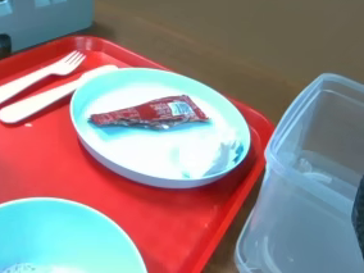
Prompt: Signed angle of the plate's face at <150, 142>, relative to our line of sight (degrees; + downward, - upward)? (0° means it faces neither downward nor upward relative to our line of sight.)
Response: -50

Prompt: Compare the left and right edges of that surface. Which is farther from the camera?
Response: the right edge

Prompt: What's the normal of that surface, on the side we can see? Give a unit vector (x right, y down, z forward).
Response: [0.20, -0.76, -0.62]

